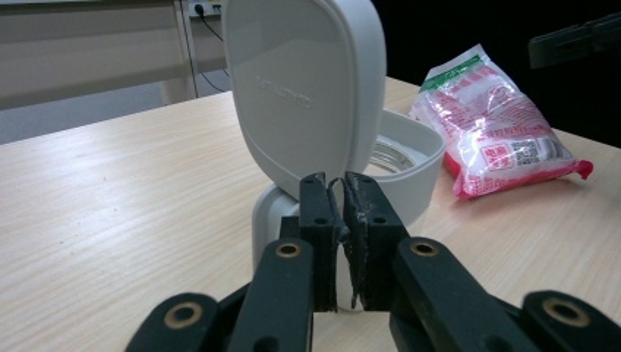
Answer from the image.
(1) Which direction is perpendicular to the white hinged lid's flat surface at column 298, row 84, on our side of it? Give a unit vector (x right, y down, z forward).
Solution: (-0.72, 0.41, -0.56)
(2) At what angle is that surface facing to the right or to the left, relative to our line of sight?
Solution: left by 50°
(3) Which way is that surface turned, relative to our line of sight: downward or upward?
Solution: down
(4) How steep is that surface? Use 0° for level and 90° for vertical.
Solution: 87°
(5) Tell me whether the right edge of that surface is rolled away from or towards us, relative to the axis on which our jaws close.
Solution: towards
